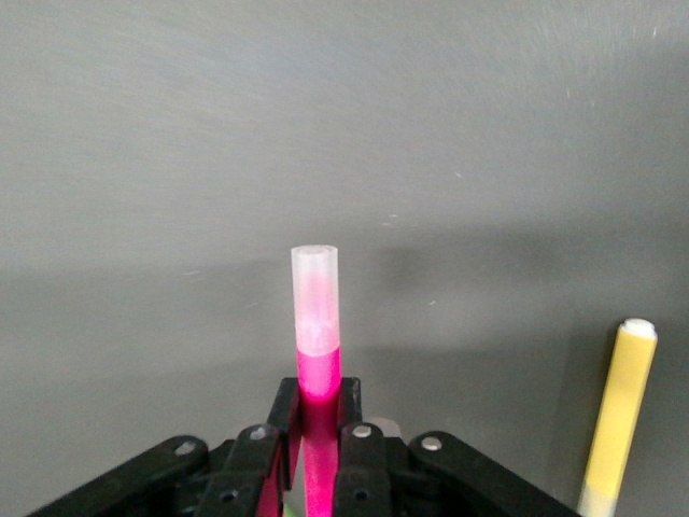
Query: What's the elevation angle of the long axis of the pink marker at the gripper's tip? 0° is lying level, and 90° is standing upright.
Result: 3°
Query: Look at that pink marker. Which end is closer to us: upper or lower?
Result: Upper
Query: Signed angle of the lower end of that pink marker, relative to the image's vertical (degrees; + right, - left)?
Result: 1
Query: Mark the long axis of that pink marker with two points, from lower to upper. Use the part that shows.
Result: <321, 516> and <316, 245>
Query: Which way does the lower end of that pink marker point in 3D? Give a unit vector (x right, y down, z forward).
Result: (0.00, 0.98, 0.19)
